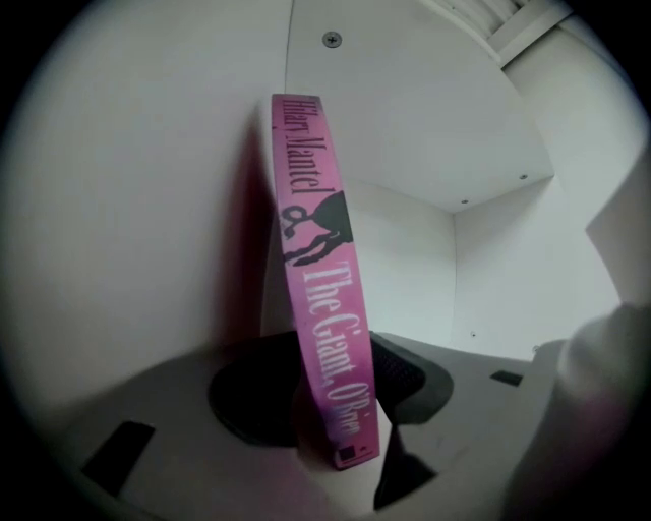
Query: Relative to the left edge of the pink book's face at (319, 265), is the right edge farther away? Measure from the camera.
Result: Yes.
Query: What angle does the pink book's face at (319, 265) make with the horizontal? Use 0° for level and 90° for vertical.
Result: 89°.
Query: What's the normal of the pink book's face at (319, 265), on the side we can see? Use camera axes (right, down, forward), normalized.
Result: [0.25, -0.10, -0.96]
